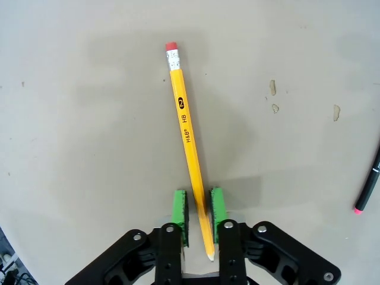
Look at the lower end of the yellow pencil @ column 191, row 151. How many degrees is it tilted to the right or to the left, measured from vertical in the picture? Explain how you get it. Ends: lower column 211, row 260; upper column 170, row 42
Result: 11° right
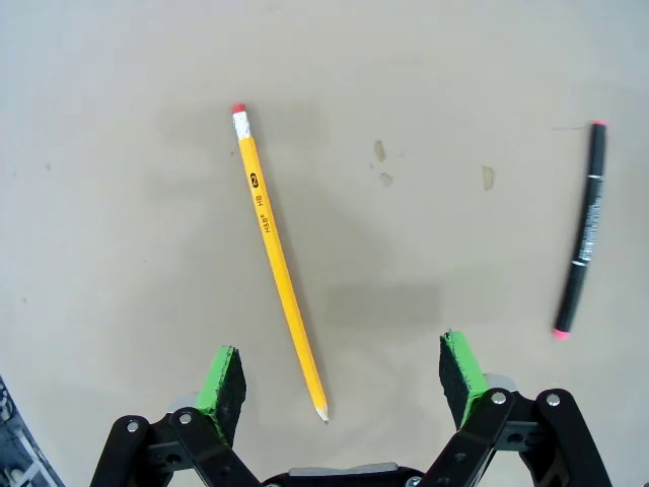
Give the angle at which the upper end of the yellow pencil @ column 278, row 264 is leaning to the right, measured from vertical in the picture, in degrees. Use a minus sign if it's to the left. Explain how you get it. Ends: upper column 237, row 104; lower column 325, row 421
Result: -16
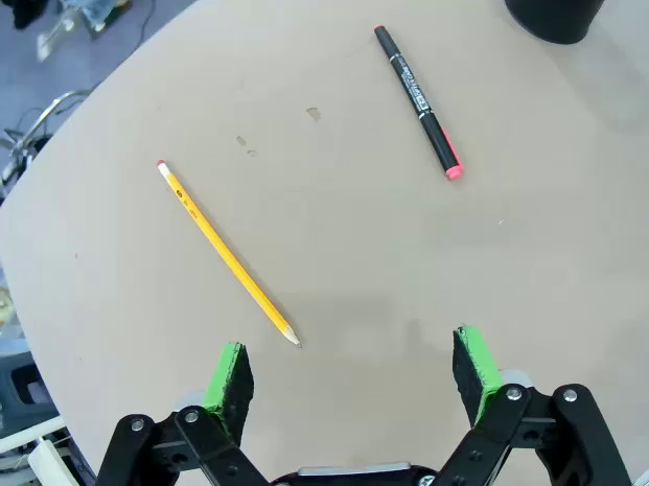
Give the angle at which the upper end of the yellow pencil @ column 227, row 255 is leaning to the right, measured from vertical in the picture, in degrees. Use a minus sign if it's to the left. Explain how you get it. Ends: upper column 158, row 161; lower column 300, row 346
Result: -37
